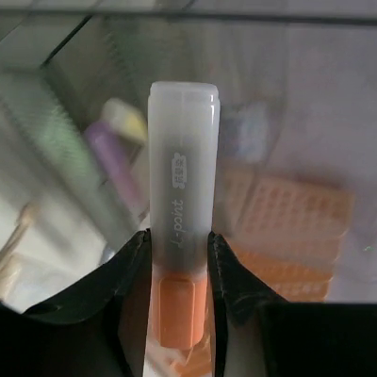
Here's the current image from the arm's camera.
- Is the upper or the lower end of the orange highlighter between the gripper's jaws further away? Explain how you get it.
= Ends: lower [176, 348]; upper [184, 82]
Axis, upper to lower (right, down, forward): x=-0.04, y=0.93, z=0.37
Result: Lower.
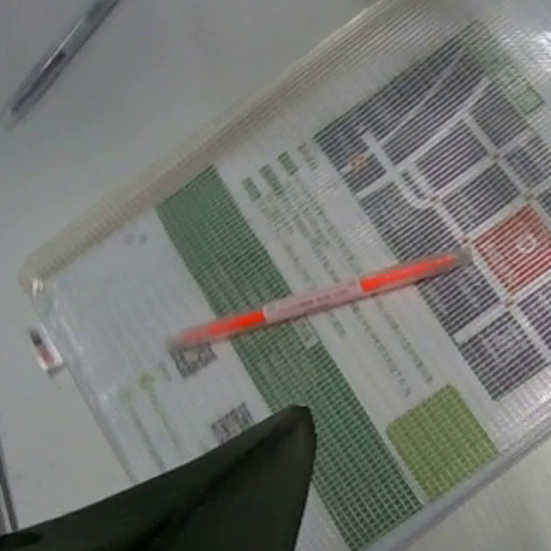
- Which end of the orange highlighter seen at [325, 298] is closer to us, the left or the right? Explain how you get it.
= Ends: left [170, 344]; right [469, 256]
Axis, right to left (right, down, forward): x=-0.90, y=0.29, z=0.33
Result: Right.
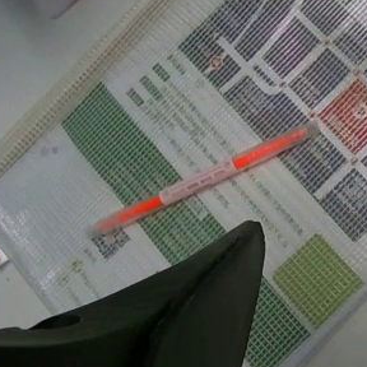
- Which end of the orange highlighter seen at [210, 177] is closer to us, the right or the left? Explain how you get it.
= Ends: left [88, 234]; right [317, 126]
Axis, right to left (right, down, forward): x=-0.83, y=0.41, z=0.37
Result: Right.
